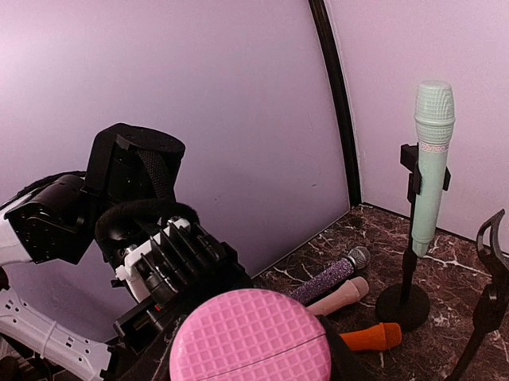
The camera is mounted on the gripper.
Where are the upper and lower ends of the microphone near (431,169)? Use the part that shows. (433,80) and (418,257)
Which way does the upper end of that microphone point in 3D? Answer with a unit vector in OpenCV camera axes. [-0.25, -0.82, -0.51]
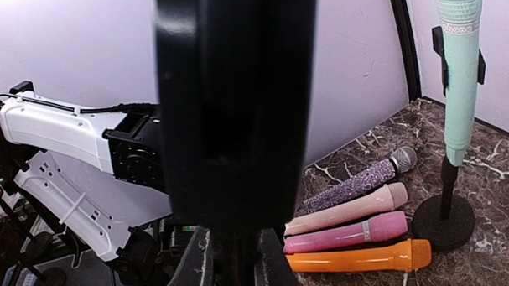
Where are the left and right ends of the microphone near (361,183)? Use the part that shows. (305,209) and (416,153)
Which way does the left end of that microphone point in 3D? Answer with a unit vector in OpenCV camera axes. [-0.92, 0.39, 0.10]
